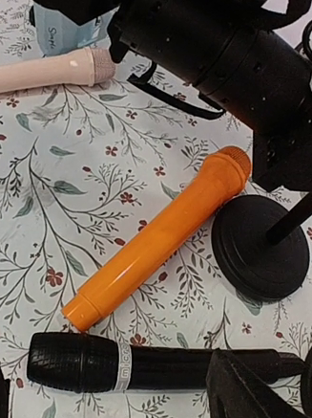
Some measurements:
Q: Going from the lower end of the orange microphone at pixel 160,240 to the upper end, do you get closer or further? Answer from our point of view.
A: further
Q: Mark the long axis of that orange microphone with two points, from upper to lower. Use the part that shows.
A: 244,151 and 72,323
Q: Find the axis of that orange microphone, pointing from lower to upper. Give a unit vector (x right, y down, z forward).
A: (0.65, -0.61, 0.46)
